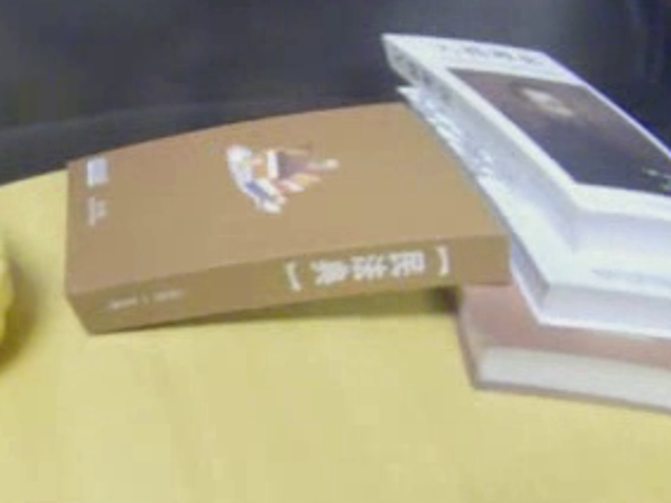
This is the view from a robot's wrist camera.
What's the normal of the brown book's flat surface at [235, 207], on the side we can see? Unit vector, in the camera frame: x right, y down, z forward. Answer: [-0.13, -0.76, -0.64]
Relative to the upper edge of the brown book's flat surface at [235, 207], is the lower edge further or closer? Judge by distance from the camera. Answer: closer
